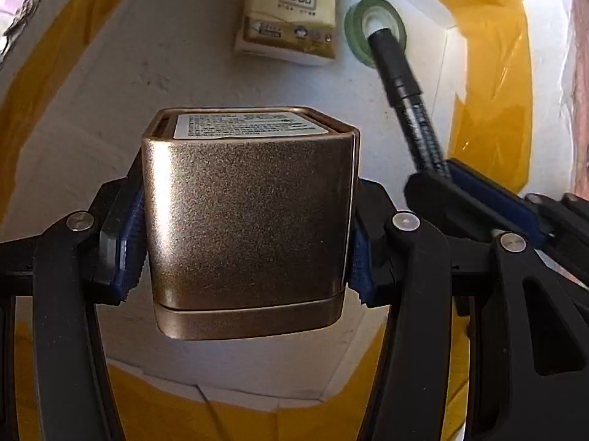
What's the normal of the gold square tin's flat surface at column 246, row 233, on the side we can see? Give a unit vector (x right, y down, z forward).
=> x=0.27, y=0.38, z=-0.89
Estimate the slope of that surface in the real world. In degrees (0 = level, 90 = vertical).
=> 18°.
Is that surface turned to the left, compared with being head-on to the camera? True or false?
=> False.
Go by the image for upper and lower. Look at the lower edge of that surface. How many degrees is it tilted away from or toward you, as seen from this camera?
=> Away from me by 25°.
